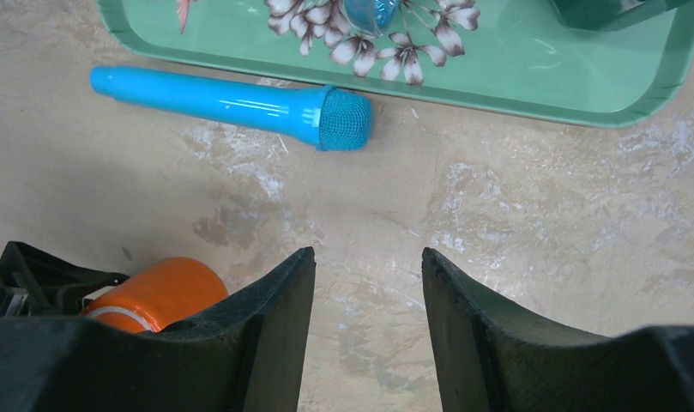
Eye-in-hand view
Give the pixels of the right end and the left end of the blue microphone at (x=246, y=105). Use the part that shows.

(x=371, y=128) and (x=89, y=77)

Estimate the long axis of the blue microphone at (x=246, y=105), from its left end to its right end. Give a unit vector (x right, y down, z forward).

x=0.94, y=0.22, z=-0.26

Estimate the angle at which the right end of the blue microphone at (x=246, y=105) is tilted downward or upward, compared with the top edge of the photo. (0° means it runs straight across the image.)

10 degrees down

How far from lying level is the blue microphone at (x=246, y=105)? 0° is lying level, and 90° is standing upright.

6 degrees

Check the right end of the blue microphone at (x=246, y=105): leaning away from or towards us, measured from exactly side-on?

towards

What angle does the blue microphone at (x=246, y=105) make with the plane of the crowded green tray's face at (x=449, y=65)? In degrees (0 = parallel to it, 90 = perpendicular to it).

6 degrees

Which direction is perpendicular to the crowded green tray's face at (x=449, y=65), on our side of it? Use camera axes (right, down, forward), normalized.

x=-0.19, y=0.19, z=-0.96

